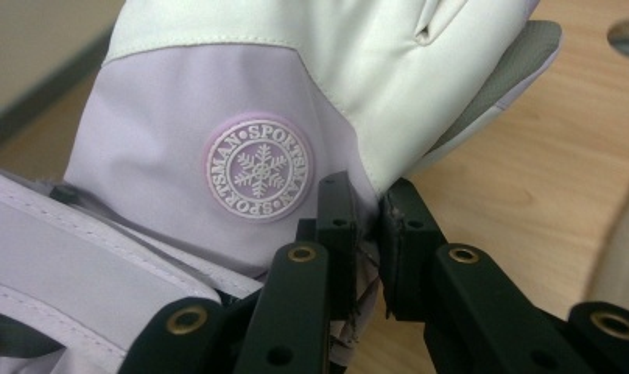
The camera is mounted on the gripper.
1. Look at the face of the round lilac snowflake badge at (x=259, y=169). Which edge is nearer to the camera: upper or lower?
Upper.
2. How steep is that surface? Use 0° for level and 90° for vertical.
47 degrees.
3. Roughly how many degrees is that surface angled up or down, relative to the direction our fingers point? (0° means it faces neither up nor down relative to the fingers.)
Up by 4 degrees.
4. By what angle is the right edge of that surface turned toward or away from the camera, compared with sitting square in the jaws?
Away by 7 degrees.
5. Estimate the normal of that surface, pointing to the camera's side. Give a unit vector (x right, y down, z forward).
x=0.08, y=0.23, z=-0.97
